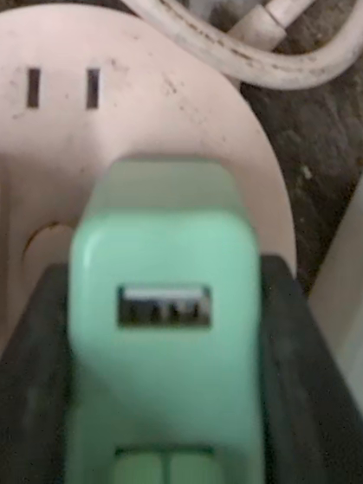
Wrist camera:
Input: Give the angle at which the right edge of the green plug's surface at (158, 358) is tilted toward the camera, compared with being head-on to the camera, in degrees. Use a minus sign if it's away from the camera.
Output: -1
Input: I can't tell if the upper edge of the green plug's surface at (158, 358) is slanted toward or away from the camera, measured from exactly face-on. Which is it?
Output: toward
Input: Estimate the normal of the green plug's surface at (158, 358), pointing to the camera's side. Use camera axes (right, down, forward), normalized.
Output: x=0.06, y=0.21, z=-0.98
